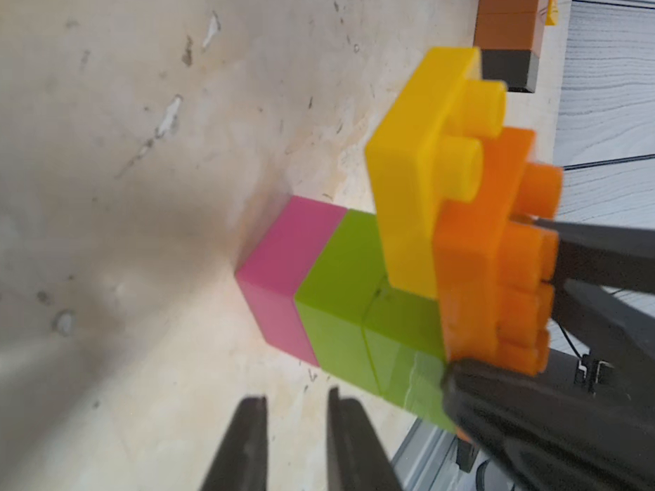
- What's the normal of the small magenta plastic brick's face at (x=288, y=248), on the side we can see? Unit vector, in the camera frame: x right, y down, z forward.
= (-0.22, -0.60, -0.76)
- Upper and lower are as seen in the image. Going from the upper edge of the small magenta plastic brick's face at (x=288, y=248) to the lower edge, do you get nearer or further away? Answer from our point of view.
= Nearer.
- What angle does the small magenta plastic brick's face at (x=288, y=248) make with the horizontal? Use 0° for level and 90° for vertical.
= 89 degrees.
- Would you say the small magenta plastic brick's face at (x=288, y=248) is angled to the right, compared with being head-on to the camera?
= No.
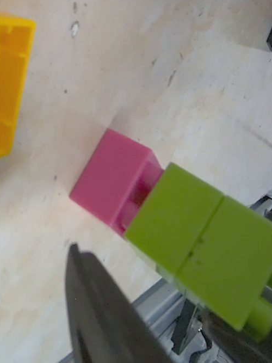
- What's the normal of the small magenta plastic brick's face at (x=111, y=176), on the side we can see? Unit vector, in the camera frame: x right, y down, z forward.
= (-0.19, -0.23, -0.95)
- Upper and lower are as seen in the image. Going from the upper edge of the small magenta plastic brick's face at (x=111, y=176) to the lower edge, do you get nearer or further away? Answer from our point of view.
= Nearer.
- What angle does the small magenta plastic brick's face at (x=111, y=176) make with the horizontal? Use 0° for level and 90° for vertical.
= 88 degrees.
